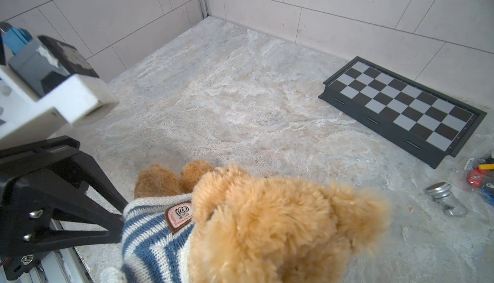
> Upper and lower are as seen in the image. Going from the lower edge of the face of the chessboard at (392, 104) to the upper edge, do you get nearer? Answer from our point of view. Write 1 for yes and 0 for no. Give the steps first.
Normal (right, down, forward): (-0.05, -0.60, -0.80)
Result: 0
